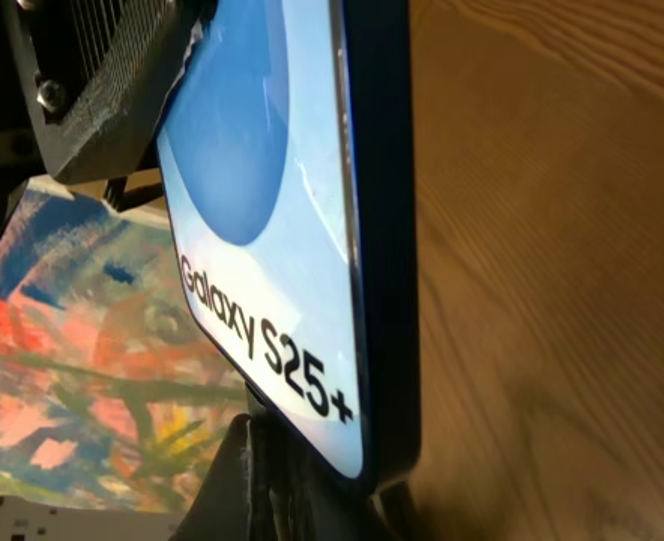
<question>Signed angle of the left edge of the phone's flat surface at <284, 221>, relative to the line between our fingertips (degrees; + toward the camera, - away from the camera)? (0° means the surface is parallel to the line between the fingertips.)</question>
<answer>-61</answer>
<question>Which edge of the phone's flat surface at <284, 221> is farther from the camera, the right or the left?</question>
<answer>Left</answer>
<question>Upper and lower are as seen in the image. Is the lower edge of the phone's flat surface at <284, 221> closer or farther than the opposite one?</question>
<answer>Farther</answer>
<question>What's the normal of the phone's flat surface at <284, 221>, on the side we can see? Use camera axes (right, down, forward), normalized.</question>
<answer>(-0.81, 0.25, -0.53)</answer>
